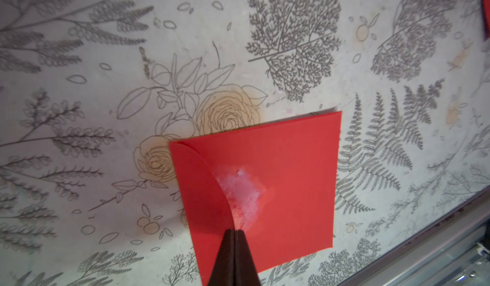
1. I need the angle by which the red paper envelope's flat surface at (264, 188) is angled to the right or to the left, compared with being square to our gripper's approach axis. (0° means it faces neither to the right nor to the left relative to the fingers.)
14 degrees to the right.
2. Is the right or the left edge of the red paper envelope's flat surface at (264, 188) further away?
The right edge.
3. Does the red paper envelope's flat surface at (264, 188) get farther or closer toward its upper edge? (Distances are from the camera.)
Closer.
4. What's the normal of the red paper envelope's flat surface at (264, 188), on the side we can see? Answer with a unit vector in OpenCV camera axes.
(0.27, 0.27, -0.92)
